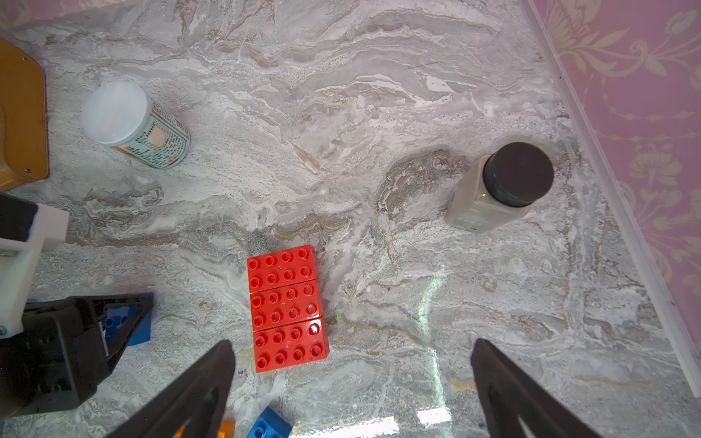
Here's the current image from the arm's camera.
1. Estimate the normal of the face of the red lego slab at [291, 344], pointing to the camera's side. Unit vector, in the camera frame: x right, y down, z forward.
(-0.06, -0.23, -0.97)
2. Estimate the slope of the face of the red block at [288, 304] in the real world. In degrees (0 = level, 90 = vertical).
0°.
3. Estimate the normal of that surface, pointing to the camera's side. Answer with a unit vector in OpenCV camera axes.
(-0.07, -0.23, -0.97)
